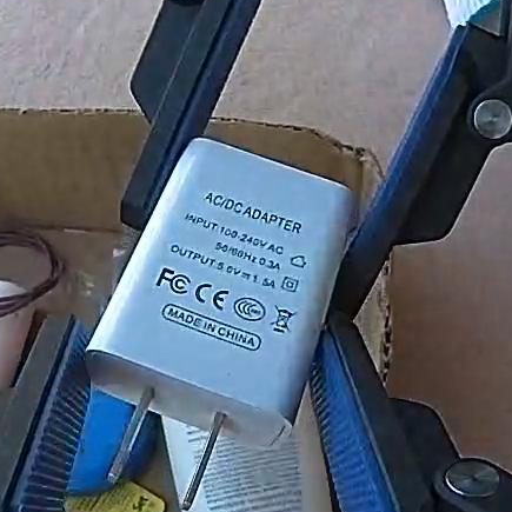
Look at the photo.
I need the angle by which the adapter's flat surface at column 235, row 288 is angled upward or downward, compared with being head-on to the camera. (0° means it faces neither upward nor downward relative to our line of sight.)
upward by 30 degrees
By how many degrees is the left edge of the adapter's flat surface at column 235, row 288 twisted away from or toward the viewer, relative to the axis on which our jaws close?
toward the viewer by 9 degrees
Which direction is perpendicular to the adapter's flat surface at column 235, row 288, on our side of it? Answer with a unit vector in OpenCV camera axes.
(0.23, -0.53, -0.82)
